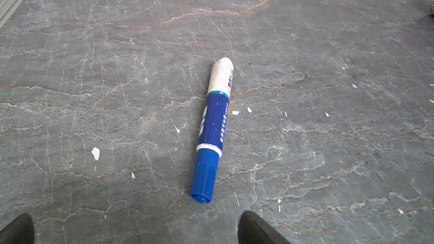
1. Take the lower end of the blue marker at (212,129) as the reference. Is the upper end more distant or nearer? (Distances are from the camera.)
More distant.
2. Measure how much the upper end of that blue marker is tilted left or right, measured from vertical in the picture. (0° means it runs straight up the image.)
9 deg right.
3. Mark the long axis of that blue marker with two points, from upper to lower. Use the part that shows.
(223,57) and (201,202)
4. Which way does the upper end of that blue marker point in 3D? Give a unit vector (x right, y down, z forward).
x=0.13, y=-0.83, z=0.55
